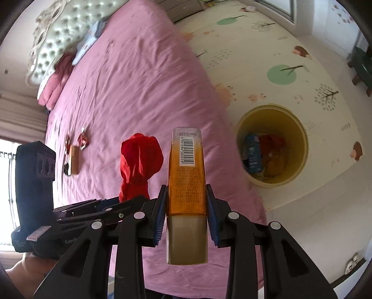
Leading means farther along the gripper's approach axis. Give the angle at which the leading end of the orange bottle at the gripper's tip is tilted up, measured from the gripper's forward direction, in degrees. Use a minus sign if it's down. 45
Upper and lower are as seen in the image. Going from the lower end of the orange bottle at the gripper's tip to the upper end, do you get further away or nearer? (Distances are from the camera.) Further away
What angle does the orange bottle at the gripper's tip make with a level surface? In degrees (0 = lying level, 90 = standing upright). 20°
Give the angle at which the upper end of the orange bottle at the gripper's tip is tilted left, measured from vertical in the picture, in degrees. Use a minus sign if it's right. -1
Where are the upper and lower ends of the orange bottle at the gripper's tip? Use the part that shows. (188, 127) and (186, 264)
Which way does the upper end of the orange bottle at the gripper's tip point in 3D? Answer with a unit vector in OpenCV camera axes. x=0.02, y=-0.85, z=0.52
